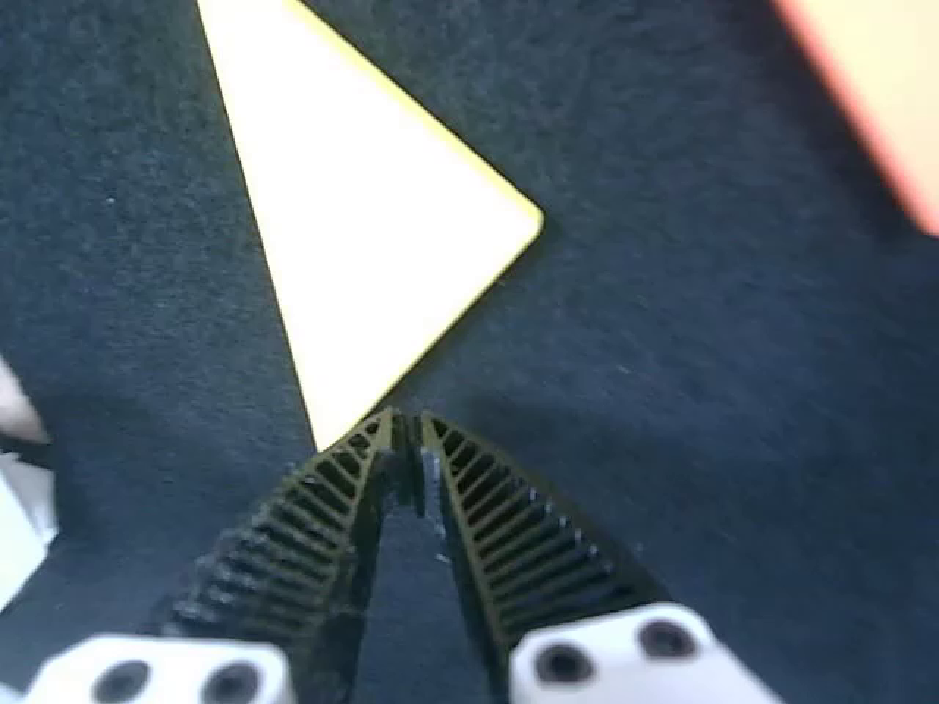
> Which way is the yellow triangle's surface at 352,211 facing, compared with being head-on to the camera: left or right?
left
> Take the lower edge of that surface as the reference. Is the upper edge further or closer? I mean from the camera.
closer
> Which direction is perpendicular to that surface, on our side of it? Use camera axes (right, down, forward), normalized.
x=-0.15, y=0.48, z=-0.86
